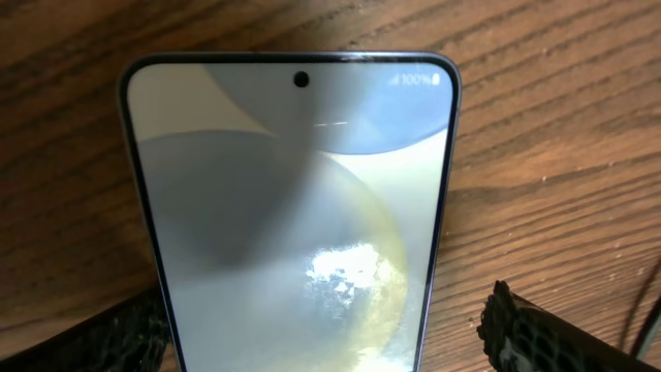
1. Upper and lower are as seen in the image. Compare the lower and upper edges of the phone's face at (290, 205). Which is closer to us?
upper
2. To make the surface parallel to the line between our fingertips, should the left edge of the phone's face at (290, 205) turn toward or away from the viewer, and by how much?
turn it 8 degrees away from the viewer
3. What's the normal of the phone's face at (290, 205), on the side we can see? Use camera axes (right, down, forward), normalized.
(0.13, 0.37, -0.92)
